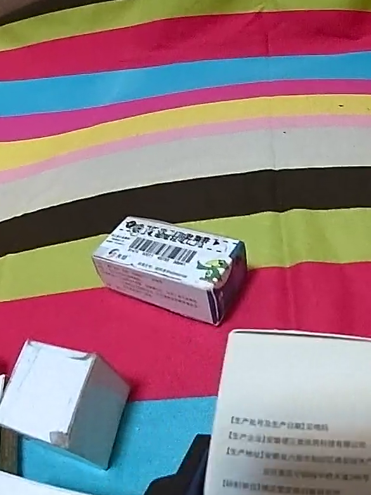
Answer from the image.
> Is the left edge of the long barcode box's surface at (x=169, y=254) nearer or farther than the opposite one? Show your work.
Normal (right, down, forward): x=-0.24, y=-0.70, z=-0.67
Result: Farther.
